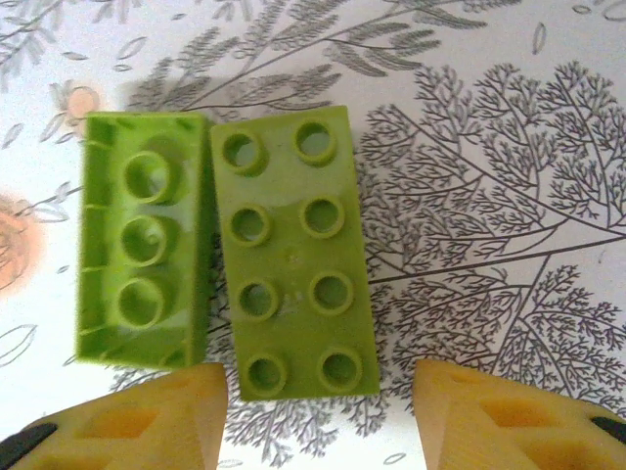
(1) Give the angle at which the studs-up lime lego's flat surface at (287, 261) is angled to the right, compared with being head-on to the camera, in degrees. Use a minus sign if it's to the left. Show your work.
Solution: Normal (right, down, forward): x=-0.11, y=-0.01, z=-0.99
Result: -10
